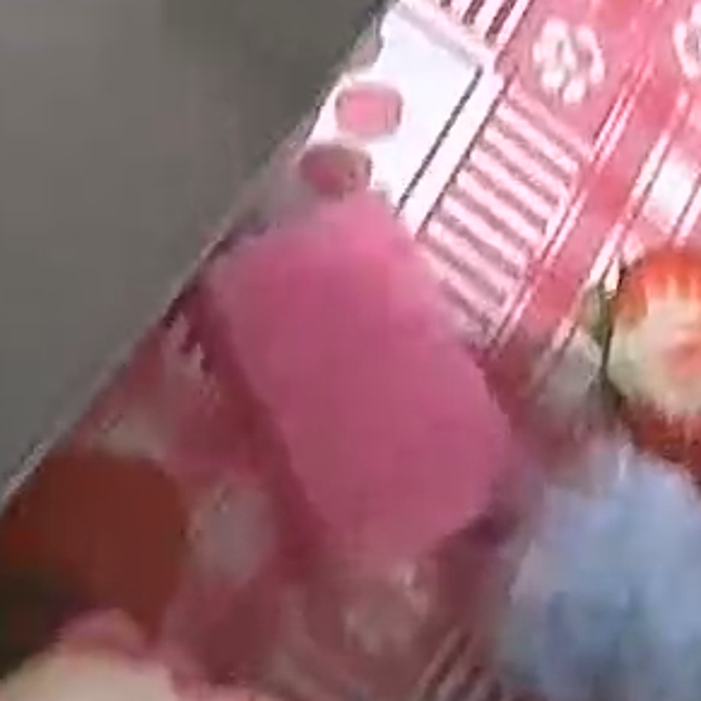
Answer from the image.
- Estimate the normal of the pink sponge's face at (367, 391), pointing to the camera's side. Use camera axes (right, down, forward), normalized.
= x=0.31, y=-0.21, z=-0.93
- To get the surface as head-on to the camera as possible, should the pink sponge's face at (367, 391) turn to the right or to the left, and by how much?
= turn it left by 19°
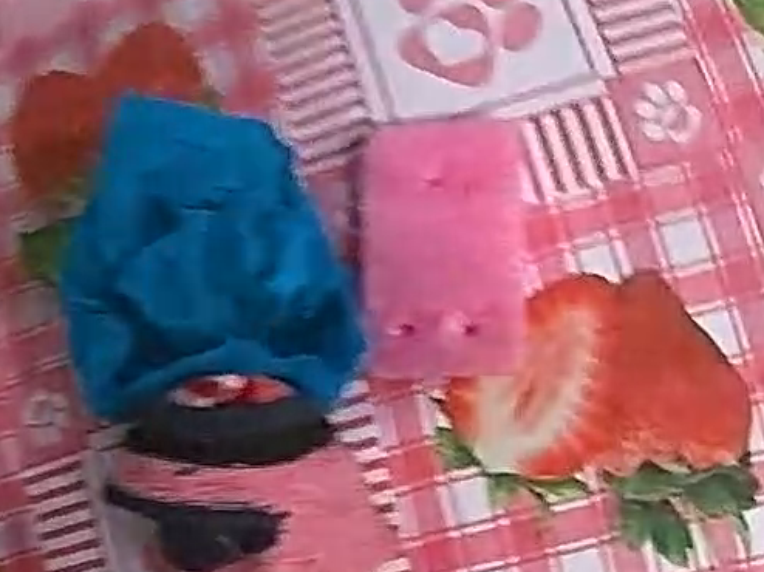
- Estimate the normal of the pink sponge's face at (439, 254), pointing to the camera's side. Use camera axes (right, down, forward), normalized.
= x=-0.22, y=-0.15, z=-0.97
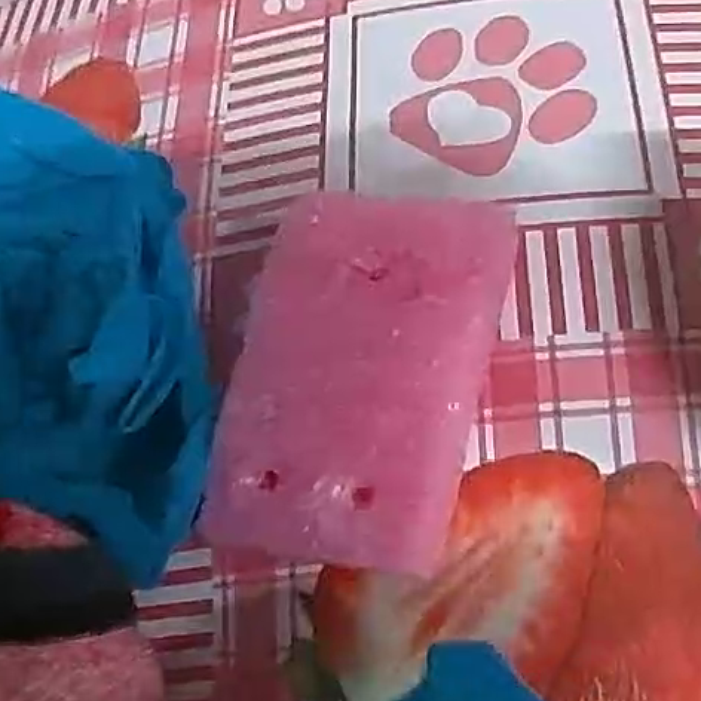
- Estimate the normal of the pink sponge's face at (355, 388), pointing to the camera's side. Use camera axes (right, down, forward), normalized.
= x=-0.20, y=-0.34, z=-0.92
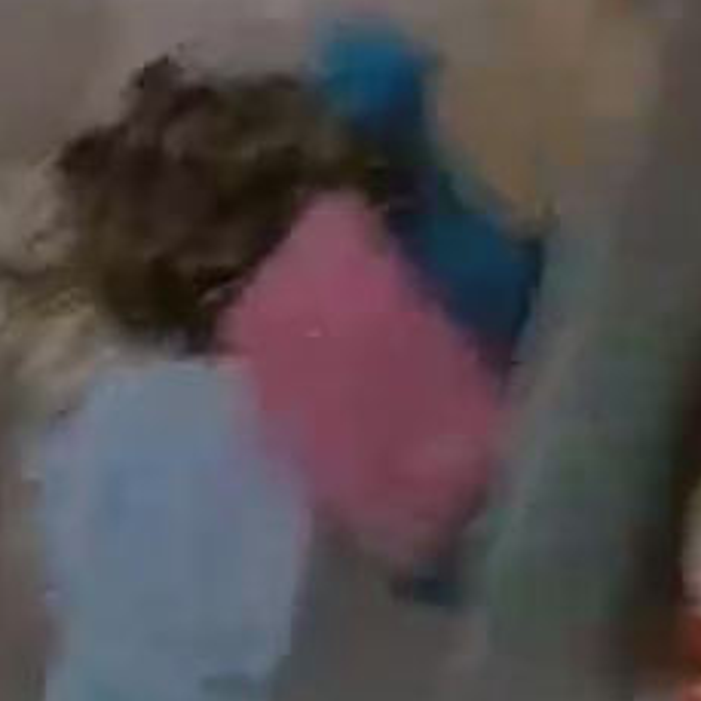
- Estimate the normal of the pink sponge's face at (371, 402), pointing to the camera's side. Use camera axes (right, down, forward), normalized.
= x=-0.61, y=-0.05, z=-0.79
